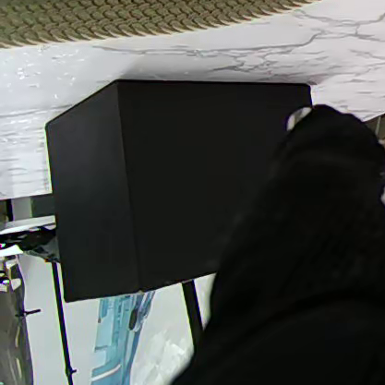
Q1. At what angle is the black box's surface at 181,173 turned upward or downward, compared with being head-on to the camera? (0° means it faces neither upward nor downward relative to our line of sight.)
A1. 5° up

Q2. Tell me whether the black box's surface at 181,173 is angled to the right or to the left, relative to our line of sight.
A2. right

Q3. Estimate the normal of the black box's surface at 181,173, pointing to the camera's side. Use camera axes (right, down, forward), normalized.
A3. x=0.39, y=-0.05, z=-0.92

